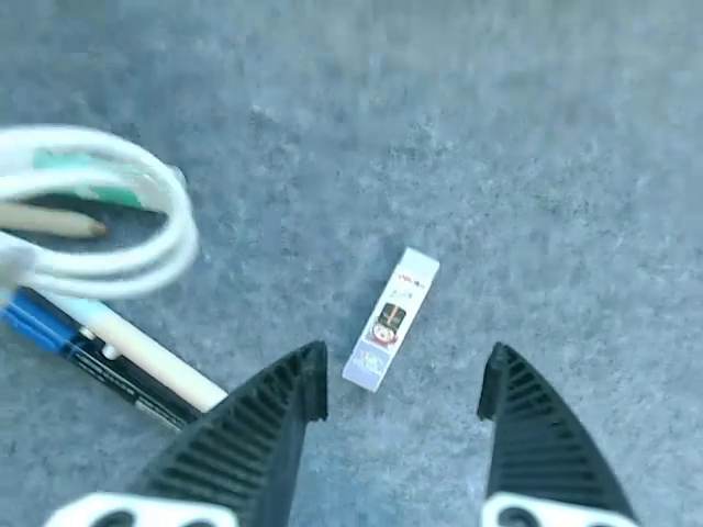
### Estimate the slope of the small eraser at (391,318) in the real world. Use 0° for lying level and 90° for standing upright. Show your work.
Ends: lower (358,385); upper (422,253)
Axis, upper to lower (right, down, forward): x=-0.44, y=0.90, z=0.00
Up: x=-0.07, y=-0.05, z=-1.00
Result: 0 degrees

